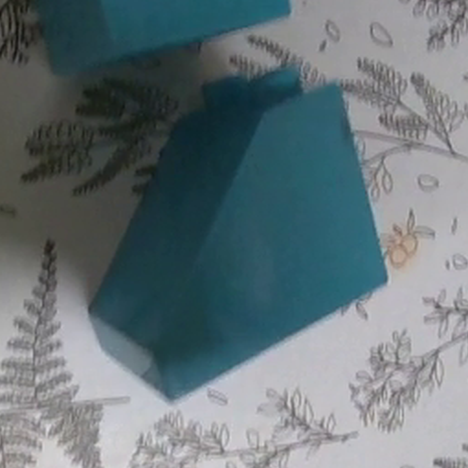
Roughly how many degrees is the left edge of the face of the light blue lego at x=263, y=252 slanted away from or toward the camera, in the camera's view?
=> 32° toward
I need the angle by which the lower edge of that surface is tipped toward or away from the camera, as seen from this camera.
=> 9° away
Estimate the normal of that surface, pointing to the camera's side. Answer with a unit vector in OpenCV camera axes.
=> [0.49, 0.11, -0.87]
